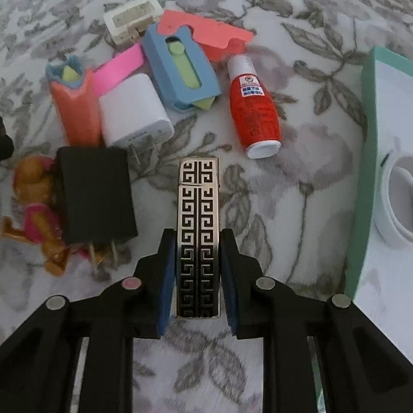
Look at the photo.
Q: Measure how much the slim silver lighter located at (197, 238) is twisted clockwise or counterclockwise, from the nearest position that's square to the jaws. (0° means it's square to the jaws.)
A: Counterclockwise by 1 deg.
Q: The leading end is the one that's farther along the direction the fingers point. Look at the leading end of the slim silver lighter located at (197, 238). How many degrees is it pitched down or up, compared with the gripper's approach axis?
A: Up by 53 deg.
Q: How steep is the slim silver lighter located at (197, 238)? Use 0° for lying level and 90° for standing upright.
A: 2 deg.
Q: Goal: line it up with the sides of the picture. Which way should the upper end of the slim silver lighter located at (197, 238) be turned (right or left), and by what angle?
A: Turn it right by 1 deg.
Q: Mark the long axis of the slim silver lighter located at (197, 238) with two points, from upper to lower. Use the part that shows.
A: (197, 156) and (198, 318)
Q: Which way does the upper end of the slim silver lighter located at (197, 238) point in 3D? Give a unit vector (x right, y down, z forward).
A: (-0.02, -0.97, 0.24)
